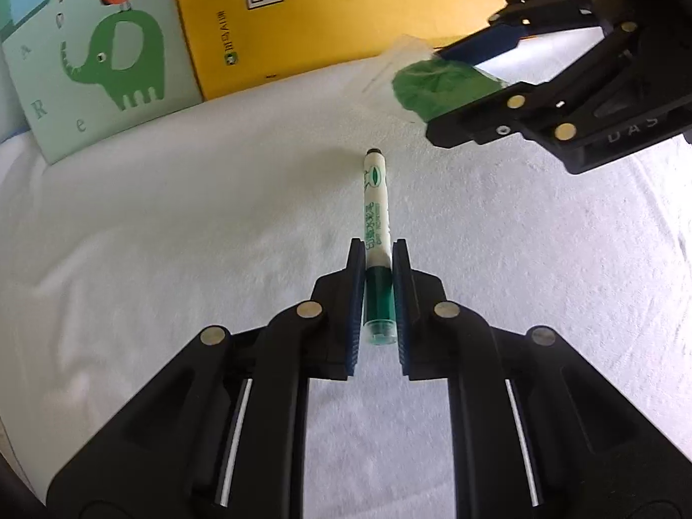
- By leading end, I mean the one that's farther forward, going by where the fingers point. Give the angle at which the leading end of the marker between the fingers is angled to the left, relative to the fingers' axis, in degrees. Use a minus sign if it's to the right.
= 2
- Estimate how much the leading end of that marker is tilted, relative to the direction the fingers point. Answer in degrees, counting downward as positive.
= -27
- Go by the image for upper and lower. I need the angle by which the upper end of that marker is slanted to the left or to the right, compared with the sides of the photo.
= To the left by 2 deg
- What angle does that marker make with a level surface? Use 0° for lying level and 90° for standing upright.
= 20 deg
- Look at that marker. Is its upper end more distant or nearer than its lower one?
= More distant
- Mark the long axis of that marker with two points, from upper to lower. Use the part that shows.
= (374, 148) and (382, 345)
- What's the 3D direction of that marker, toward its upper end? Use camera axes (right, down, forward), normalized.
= (0.03, -0.83, 0.55)
